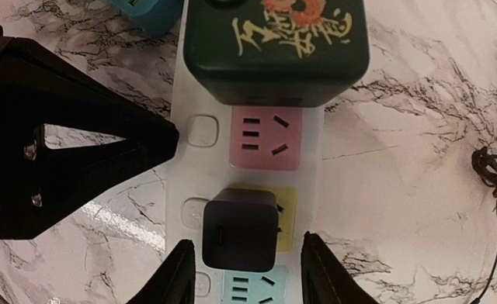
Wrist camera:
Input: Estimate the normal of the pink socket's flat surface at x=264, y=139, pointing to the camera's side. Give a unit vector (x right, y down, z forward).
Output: x=-0.05, y=0.03, z=-1.00
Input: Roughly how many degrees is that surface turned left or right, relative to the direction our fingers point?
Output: 5° left
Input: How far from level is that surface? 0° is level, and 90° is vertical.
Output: 1°
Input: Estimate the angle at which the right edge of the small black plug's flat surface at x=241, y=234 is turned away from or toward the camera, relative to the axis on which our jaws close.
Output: 6° toward the camera
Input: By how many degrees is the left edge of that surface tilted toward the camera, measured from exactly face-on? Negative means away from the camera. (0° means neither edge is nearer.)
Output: -7
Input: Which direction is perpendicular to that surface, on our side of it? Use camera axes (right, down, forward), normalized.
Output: x=-0.08, y=0.00, z=-1.00
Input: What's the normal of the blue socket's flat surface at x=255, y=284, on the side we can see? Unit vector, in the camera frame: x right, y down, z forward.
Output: x=-0.05, y=0.03, z=-1.00
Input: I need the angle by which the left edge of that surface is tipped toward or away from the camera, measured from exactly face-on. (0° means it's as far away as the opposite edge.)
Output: 2° away from the camera
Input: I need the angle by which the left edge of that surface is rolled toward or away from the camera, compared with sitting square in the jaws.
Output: 4° away from the camera
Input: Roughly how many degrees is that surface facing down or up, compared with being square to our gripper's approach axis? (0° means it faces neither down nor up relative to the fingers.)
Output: 32° up
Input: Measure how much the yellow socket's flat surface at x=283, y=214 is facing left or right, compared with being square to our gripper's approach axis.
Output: 5° left
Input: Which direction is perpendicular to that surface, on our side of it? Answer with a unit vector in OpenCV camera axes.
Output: x=-0.05, y=0.03, z=-1.00
